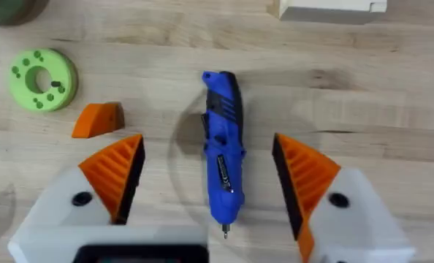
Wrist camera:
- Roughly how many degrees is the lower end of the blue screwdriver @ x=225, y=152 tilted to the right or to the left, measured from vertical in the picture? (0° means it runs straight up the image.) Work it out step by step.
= Ends: lower x=226, y=238; upper x=223, y=71
Result: 1 degree right
